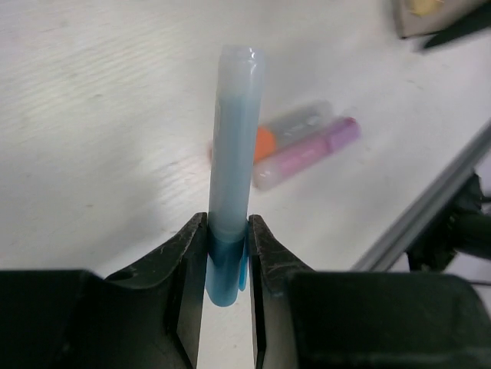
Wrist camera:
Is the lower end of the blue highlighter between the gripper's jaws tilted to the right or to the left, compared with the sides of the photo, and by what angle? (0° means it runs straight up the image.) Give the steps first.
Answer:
Ends: lower (223,306); upper (241,46)
Result: 4 deg left
